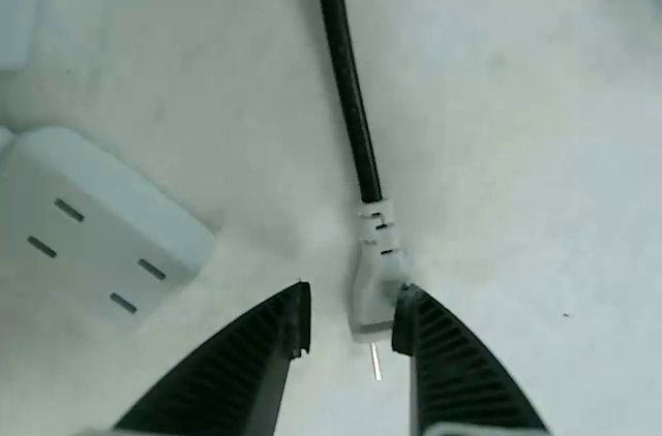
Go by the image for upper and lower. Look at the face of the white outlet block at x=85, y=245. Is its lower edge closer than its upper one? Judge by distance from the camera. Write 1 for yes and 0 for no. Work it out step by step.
Normal (right, down, forward): (0.00, 0.30, -0.95)
Result: 0
